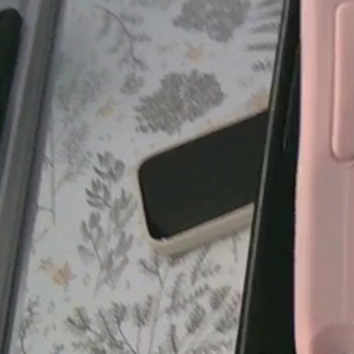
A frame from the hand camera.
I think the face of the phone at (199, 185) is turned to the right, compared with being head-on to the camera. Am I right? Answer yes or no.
no
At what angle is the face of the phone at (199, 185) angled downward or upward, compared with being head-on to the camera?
upward by 40 deg
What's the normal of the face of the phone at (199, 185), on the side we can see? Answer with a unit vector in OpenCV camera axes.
[-0.41, -0.61, -0.68]
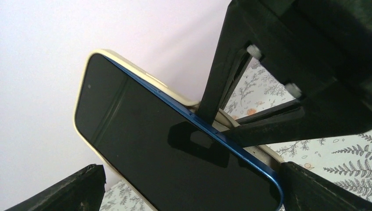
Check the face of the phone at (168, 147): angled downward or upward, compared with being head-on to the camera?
downward
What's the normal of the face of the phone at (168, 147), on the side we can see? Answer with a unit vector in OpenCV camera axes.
[-0.45, 0.17, -0.88]
